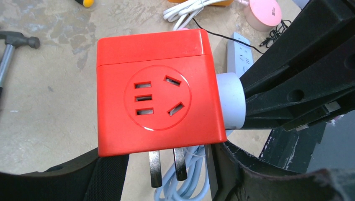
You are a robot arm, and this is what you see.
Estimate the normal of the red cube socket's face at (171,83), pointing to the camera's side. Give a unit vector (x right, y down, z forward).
(0.02, -0.24, -0.97)
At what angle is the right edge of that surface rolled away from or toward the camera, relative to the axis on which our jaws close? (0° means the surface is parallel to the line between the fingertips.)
Away by 1 deg.
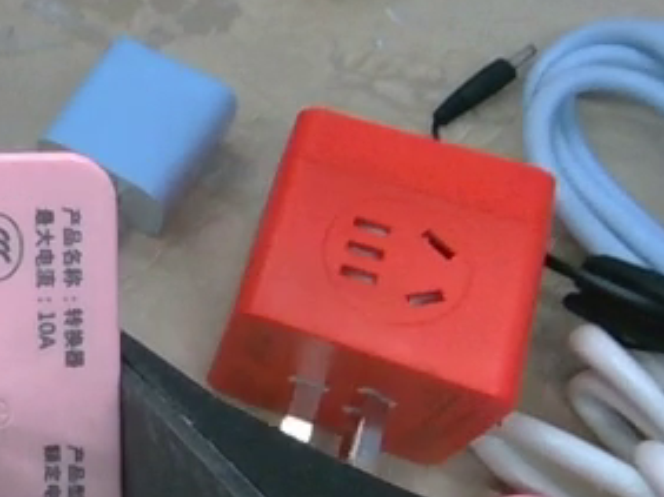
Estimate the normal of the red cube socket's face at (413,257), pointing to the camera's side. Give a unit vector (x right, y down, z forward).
(0.20, -0.41, -0.89)
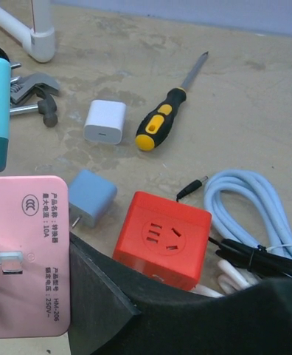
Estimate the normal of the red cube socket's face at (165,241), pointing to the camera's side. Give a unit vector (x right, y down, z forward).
(0.18, -0.57, -0.80)
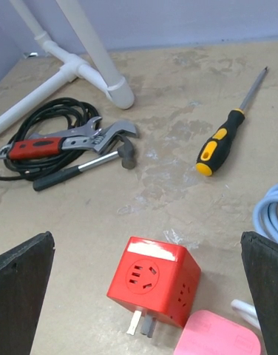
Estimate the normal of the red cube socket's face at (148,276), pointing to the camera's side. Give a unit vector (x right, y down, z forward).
(-0.40, -0.56, -0.73)
